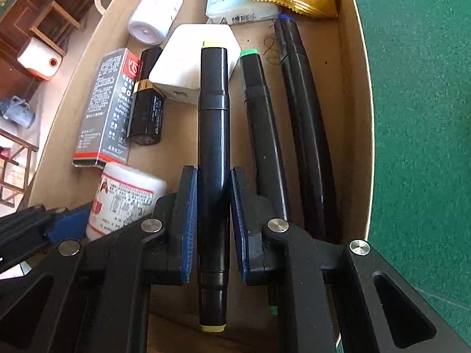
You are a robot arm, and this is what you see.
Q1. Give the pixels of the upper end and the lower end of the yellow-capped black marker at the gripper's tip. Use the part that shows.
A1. <213, 45> and <213, 330>

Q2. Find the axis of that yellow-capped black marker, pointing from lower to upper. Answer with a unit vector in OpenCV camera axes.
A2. [-0.02, -1.00, 0.08]

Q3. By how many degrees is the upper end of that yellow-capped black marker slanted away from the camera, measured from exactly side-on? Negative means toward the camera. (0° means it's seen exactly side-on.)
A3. 2

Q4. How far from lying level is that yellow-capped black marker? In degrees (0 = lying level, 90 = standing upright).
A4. 11°

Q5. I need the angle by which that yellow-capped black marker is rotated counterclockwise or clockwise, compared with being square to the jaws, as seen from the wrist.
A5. 0°

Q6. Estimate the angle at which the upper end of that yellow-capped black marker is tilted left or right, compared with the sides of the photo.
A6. 0°

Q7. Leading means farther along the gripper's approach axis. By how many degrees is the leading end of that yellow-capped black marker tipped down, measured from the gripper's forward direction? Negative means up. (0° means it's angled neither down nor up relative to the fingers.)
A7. -57

